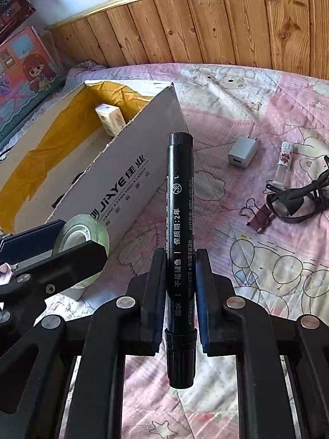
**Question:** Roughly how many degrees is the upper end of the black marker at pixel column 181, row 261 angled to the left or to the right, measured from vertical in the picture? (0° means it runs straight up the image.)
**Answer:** 0 degrees.

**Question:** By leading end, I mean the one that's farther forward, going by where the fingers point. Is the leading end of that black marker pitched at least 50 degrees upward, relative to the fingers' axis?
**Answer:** Yes.

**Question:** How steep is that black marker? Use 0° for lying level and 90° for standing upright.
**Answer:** 22 degrees.

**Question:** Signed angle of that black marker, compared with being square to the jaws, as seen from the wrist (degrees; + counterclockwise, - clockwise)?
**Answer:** 0

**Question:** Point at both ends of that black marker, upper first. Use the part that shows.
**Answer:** column 180, row 132 and column 180, row 388

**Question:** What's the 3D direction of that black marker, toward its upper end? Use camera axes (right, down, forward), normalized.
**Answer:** x=0.01, y=-0.99, z=0.13

